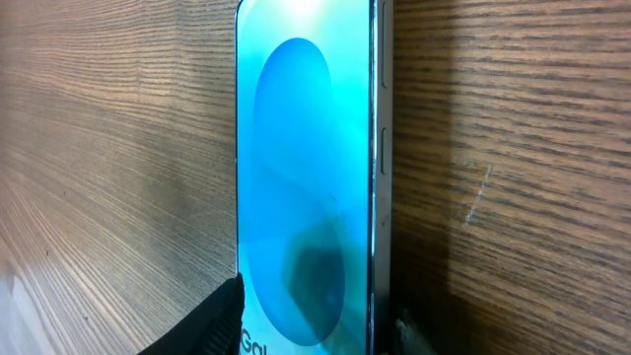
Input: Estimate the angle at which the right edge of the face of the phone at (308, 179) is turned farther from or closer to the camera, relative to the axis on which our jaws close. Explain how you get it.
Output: Normal (right, down, forward): [-0.69, 0.02, -0.72]
Line between the fingertips: [1.00, 0.01, 0.00]
Result: 44° closer
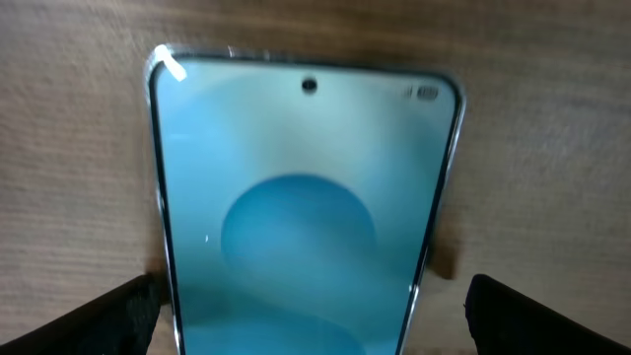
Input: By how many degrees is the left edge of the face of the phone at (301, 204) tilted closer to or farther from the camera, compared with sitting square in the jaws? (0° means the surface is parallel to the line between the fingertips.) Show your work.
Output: Normal (right, down, forward): [0.06, 0.36, -0.93]
Line between the fingertips: [1.00, 0.01, 0.00]
Result: 4° closer
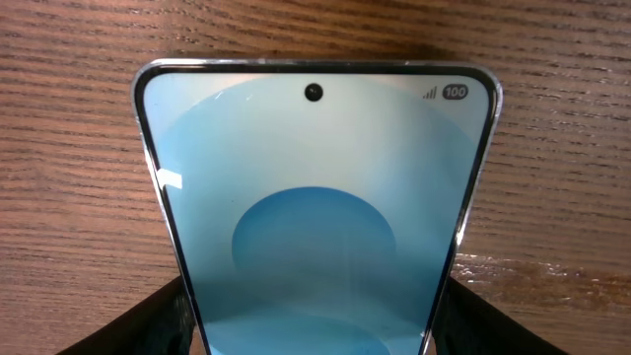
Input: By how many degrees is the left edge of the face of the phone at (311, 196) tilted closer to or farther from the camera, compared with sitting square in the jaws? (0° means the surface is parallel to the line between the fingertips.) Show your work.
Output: Normal (right, down, forward): [-0.01, 0.47, -0.88]
Line between the fingertips: [1.00, 0.01, 0.00]
Result: 0°
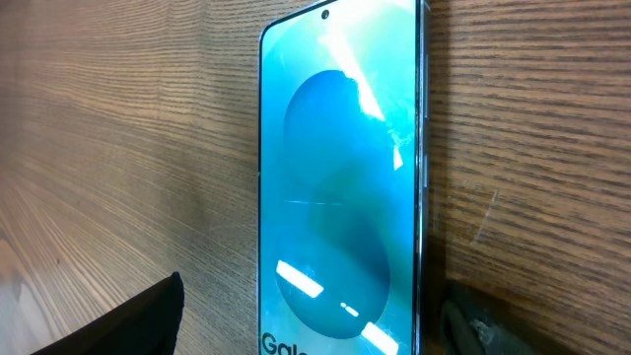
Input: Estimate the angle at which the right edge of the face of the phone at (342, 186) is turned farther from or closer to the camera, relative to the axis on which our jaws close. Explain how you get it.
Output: Normal (right, down, forward): [-0.61, 0.01, -0.79]
Line between the fingertips: [1.00, 0.01, 0.00]
Result: 38° closer
